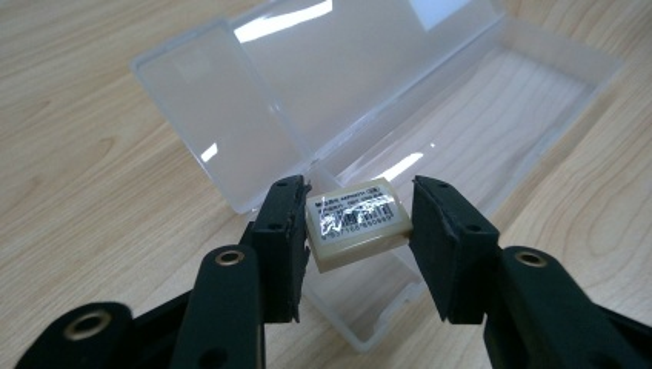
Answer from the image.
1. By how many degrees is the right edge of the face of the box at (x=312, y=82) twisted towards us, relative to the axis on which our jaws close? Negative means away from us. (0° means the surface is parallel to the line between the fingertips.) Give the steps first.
Normal (right, down, forward): x=0.49, y=0.03, z=-0.87
Line between the fingertips: x=1.00, y=0.00, z=0.00
Result: -29
